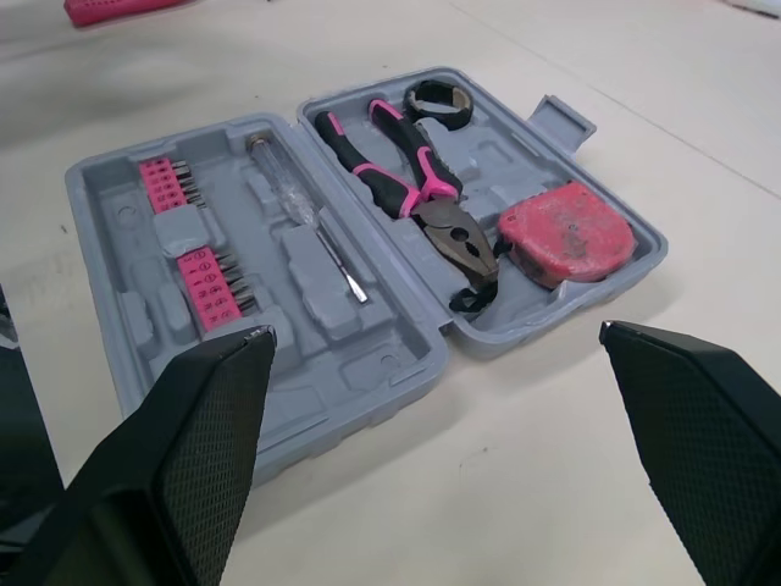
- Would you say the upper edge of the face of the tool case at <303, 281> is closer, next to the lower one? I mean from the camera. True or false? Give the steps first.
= Normal (right, down, forward): x=-0.01, y=-0.62, z=-0.78
Result: false
